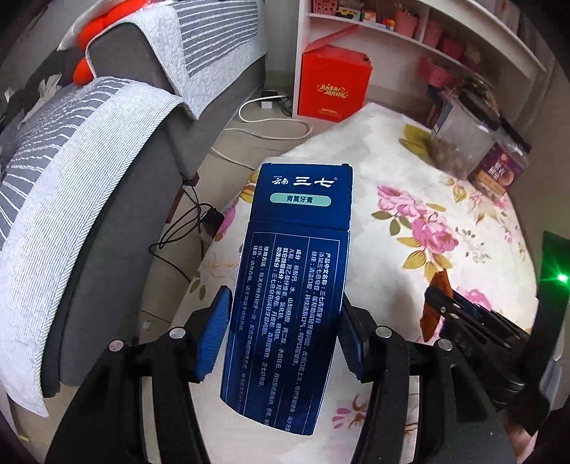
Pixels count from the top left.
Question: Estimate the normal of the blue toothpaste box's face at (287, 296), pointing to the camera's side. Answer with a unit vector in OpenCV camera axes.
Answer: [-0.24, -0.27, -0.93]

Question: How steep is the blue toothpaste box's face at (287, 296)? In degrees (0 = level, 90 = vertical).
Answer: 22°

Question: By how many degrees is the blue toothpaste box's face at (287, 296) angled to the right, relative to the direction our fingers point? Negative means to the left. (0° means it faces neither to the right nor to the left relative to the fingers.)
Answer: -18

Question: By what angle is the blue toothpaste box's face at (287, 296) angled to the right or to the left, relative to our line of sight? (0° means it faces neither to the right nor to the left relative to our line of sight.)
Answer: 13° to the left

